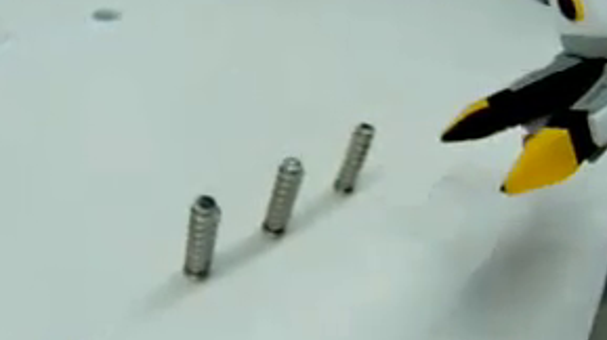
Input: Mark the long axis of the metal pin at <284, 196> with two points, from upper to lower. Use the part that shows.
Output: <295, 158> and <272, 234>
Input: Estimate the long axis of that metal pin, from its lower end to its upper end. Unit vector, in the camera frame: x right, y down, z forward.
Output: x=0.24, y=-0.75, z=-0.61
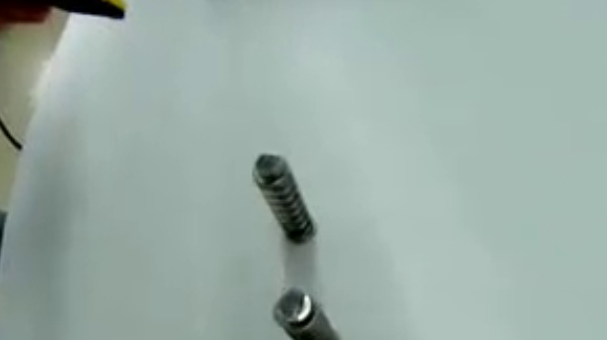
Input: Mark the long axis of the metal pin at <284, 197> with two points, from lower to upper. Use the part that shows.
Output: <305, 241> and <262, 154>
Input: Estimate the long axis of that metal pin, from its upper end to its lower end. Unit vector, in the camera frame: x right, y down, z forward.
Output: x=0.23, y=0.59, z=0.78
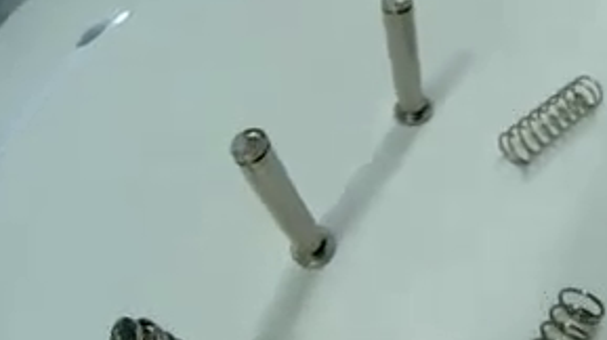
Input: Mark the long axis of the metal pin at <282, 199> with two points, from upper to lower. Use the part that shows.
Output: <241, 132> and <326, 263>
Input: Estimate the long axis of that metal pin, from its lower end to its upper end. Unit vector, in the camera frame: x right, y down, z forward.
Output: x=-0.34, y=-0.61, z=-0.71
